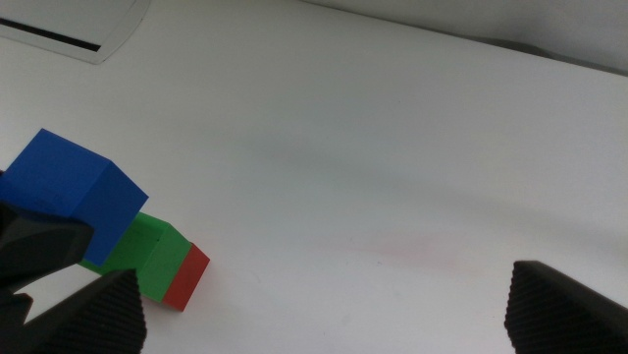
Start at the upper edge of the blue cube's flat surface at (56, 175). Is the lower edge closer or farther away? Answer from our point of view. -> Closer
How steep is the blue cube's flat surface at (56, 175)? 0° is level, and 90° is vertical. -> 6°
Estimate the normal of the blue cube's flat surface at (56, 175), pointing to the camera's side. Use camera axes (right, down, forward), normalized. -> (0.00, -0.38, -0.92)
